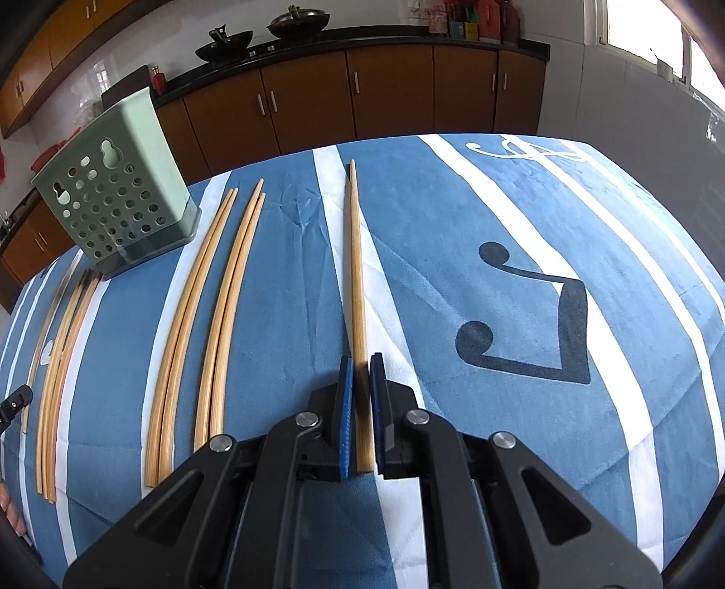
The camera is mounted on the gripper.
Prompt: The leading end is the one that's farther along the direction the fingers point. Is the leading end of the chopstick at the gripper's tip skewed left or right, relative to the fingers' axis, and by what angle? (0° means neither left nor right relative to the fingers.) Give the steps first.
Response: Ends: upper (351, 160); lower (366, 472)
Axis, lower to upper (right, down, forward): x=-0.05, y=-0.77, z=0.63
Fingers: x=0.00, y=-0.26, z=0.97
Result: 3° left.

